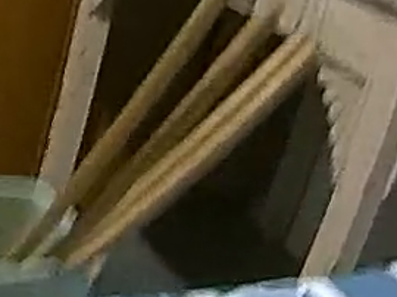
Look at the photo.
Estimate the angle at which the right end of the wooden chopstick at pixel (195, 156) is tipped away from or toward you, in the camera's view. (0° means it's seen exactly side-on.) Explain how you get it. Ends: right (314, 39); left (68, 265)
Axis, left to right (right, down, forward): [0.74, -0.63, -0.22]
Result: toward me by 13°
